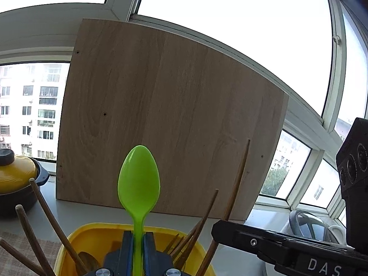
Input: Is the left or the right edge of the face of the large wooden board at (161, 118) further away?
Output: the right edge
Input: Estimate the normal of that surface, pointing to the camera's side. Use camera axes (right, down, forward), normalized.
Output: (0.33, 0.19, -0.92)
